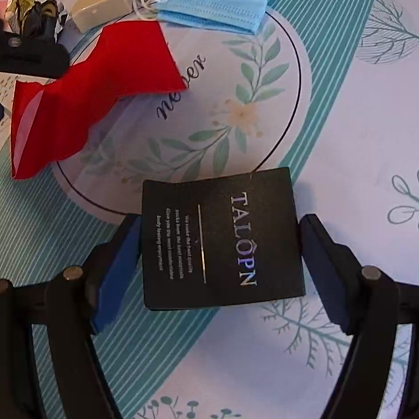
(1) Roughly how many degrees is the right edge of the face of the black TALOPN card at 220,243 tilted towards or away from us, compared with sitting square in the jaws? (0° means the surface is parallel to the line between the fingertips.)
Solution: 4 degrees towards us
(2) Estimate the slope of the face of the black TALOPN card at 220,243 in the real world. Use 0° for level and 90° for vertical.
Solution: 8 degrees
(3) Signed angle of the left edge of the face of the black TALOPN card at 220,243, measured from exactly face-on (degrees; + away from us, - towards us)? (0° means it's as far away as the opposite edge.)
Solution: 4
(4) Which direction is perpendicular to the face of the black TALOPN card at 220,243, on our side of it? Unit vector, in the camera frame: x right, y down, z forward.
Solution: x=-0.10, y=-0.24, z=-0.96
